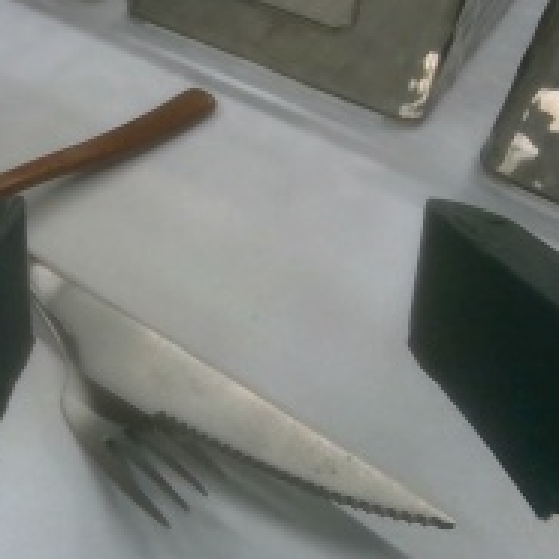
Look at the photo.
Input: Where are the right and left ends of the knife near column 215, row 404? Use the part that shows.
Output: column 445, row 541 and column 17, row 286
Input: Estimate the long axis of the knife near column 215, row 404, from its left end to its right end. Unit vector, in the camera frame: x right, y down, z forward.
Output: x=0.87, y=0.41, z=-0.26
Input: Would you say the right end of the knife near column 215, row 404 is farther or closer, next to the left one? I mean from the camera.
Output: Closer
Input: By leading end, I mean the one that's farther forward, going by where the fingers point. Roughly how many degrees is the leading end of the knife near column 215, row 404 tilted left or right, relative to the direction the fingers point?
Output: 56° left
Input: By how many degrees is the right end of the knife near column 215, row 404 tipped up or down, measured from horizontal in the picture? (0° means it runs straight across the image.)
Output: 31° down
